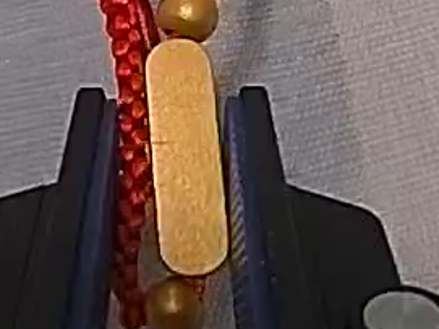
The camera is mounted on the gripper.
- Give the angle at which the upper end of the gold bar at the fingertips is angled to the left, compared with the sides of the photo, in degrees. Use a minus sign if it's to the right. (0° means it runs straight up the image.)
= 3
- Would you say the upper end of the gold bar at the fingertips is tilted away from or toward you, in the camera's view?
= away from me
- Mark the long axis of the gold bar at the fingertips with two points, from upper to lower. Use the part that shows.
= column 178, row 37 and column 193, row 277
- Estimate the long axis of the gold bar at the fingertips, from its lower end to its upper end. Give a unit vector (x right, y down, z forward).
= [-0.07, -0.93, 0.35]
